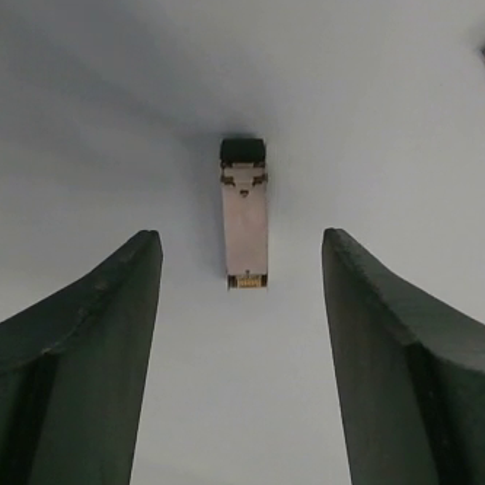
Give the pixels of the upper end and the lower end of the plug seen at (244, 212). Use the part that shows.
(240, 137) and (248, 288)

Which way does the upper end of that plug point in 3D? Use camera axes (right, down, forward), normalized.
[-0.04, -0.74, -0.67]

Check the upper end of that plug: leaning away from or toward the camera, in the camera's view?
Toward

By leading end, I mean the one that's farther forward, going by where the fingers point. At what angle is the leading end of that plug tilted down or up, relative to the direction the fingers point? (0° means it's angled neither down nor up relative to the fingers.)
75 degrees up

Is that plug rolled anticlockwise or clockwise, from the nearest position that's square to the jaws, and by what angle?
2 degrees anticlockwise

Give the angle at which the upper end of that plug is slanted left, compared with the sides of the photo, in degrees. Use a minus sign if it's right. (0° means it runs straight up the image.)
3

